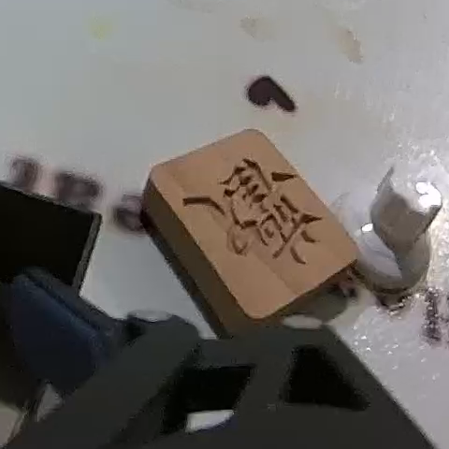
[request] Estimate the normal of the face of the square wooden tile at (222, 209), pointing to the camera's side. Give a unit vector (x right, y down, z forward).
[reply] [0.32, -0.60, -0.73]
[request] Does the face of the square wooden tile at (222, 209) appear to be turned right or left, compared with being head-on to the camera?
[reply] Right
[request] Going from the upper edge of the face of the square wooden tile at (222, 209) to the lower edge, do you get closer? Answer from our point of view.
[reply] Yes
